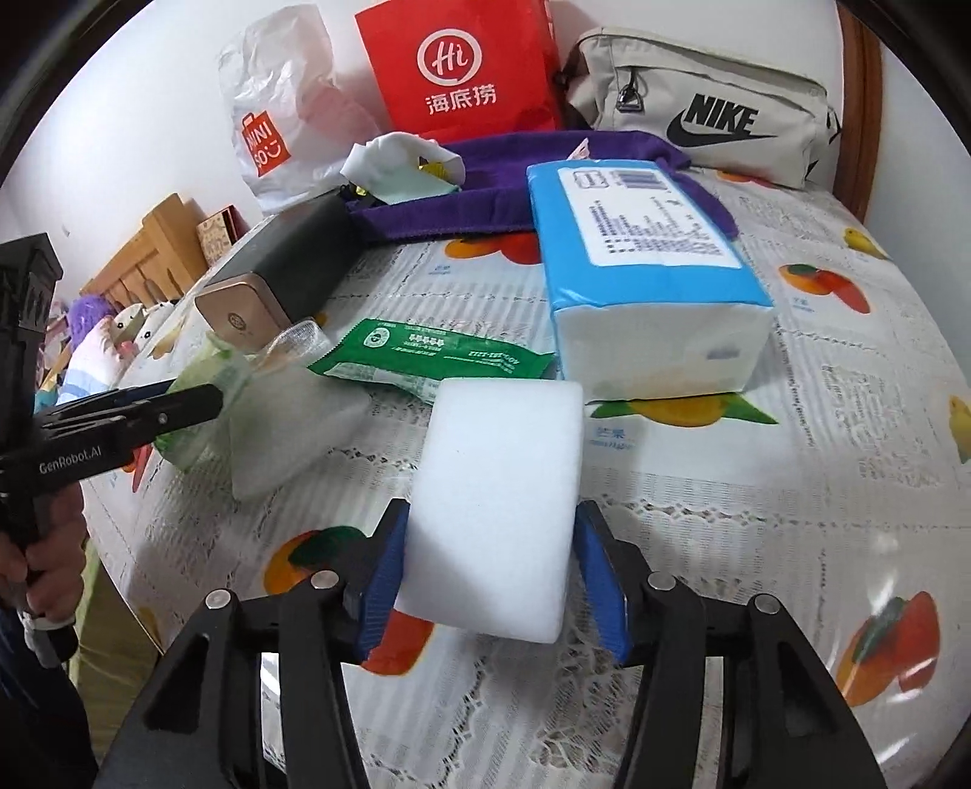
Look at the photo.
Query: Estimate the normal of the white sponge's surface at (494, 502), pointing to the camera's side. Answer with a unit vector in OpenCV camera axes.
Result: x=-0.19, y=-0.43, z=-0.88
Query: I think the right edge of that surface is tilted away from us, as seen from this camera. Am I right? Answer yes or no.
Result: no
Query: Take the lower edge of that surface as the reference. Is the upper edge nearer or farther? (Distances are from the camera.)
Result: farther
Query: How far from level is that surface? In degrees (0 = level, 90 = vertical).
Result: 13°
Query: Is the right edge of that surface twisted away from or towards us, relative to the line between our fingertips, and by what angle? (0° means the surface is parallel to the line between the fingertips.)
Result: towards us by 10°
